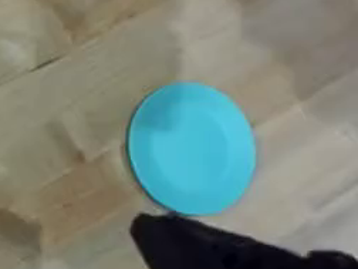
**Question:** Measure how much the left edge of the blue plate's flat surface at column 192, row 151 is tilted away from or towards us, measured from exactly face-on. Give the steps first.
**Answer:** Normal (right, down, forward): (0.55, -0.21, -0.81)
Result: 35 degrees towards us

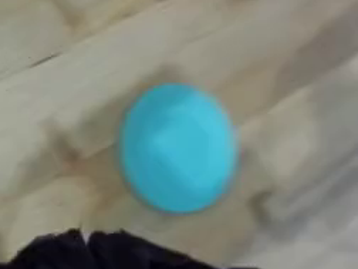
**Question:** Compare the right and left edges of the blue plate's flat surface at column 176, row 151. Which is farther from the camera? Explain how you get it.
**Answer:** Normal (right, down, forward): (0.58, -0.19, -0.79)
Result: the right edge

